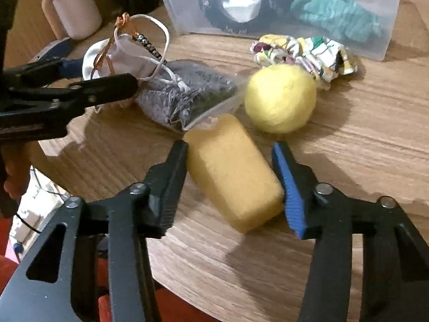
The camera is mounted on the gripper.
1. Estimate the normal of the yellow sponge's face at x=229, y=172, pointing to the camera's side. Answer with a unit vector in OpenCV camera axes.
x=-0.23, y=-0.41, z=-0.88
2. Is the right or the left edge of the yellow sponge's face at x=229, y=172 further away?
left
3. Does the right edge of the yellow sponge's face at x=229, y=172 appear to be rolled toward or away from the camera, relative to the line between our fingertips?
toward
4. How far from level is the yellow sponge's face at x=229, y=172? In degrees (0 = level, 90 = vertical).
5°
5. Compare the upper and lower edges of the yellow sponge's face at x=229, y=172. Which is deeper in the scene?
upper
